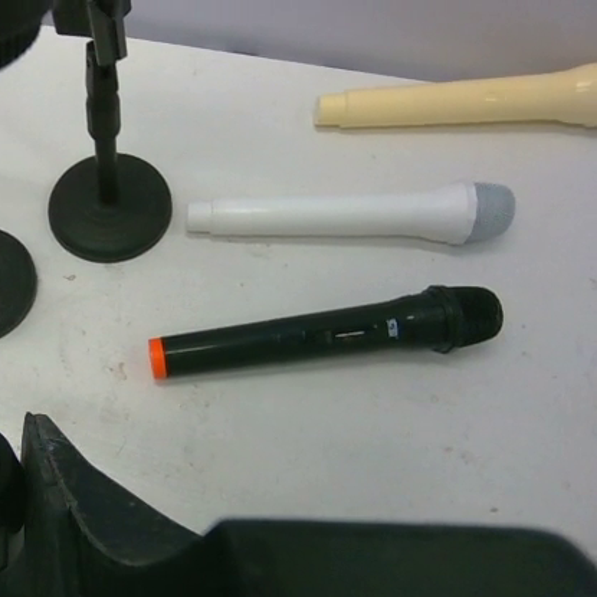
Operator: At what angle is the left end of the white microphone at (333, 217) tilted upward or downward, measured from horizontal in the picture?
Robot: 1° down
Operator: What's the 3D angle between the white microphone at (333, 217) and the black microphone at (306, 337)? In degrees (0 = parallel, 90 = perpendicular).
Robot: 12°
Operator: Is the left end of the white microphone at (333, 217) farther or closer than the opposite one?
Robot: Closer
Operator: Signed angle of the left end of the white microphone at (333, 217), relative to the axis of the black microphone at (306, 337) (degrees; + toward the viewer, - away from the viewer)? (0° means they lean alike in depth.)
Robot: -6
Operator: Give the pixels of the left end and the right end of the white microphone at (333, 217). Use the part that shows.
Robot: (187, 220) and (514, 213)
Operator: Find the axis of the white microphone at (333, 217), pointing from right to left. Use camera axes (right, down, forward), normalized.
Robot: [-0.99, -0.03, -0.13]
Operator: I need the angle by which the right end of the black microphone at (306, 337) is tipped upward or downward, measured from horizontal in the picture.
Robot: 8° up
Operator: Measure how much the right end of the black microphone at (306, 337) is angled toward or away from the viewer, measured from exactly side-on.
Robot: 13° away
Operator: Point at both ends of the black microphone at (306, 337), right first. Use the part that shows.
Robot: (502, 310) and (150, 359)
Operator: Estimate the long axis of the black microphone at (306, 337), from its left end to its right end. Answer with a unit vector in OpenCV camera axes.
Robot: [0.96, -0.15, 0.22]
